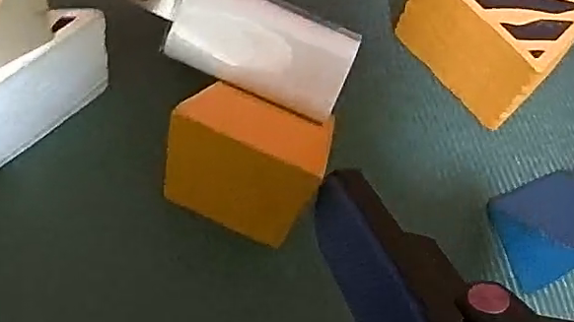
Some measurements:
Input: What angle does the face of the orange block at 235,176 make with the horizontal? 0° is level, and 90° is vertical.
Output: 87°
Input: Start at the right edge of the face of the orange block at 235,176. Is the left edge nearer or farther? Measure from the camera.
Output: Farther
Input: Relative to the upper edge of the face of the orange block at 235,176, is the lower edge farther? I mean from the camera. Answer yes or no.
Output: Yes
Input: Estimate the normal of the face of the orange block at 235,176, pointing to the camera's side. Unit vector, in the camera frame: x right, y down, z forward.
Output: x=-0.35, y=0.76, z=-0.54
